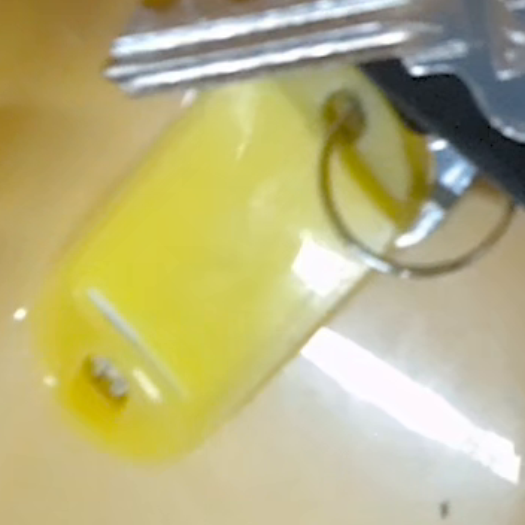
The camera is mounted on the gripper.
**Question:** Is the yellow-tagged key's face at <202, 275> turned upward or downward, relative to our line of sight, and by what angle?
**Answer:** down by 28°

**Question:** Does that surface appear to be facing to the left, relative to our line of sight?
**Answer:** yes

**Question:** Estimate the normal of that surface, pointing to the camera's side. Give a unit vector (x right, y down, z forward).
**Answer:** x=-0.31, y=0.43, z=-0.85

